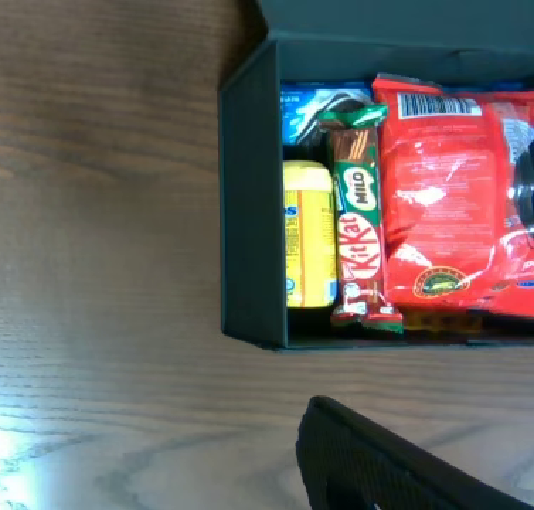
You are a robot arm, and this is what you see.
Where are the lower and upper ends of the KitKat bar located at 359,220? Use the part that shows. 366,331 and 352,107
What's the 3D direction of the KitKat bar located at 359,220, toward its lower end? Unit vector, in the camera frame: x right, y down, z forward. (0.05, 1.00, -0.06)
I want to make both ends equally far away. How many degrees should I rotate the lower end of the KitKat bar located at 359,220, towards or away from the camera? turn it 7° away from the camera
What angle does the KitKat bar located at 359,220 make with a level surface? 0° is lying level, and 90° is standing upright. 1°
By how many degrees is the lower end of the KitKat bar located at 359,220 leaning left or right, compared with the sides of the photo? 4° right
